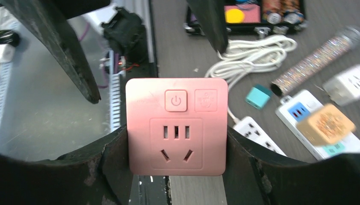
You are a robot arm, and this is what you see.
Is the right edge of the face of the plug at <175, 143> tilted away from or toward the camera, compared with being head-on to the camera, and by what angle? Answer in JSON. {"direction": "toward", "degrees": 4}
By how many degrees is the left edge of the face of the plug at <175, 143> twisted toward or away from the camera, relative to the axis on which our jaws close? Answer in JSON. {"direction": "away", "degrees": 1}
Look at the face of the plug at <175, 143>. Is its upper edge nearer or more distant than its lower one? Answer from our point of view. nearer
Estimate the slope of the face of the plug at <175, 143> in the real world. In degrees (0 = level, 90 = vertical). 24°
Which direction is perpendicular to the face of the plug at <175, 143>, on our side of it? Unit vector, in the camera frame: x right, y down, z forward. x=-0.04, y=0.08, z=-1.00
